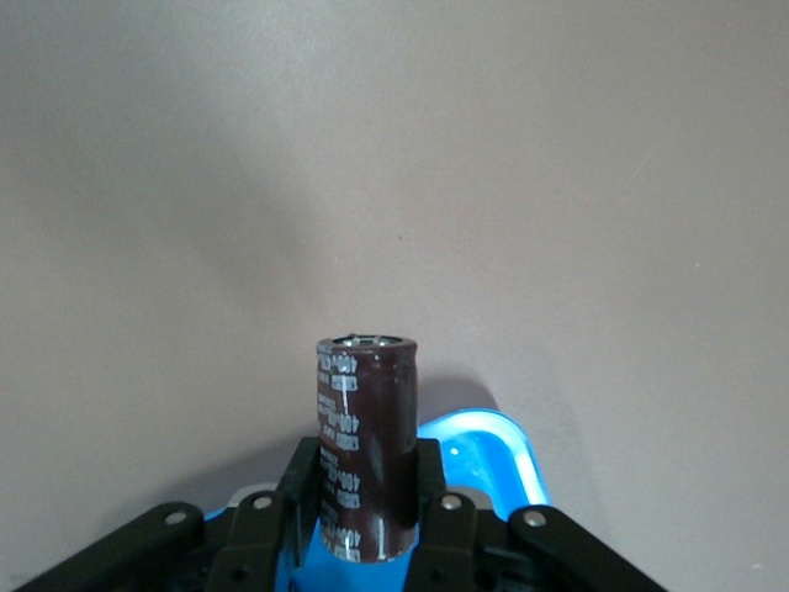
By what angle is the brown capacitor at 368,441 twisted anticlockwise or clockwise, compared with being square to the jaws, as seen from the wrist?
clockwise by 2°

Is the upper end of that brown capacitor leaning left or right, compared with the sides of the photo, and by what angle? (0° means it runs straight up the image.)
0°

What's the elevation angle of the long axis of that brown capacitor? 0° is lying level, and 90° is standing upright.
3°

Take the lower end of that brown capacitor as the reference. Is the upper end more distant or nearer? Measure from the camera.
nearer

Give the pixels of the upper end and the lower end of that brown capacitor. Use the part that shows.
369,335 and 368,561

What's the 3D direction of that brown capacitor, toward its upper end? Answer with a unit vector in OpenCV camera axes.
[0.01, -1.00, -0.09]

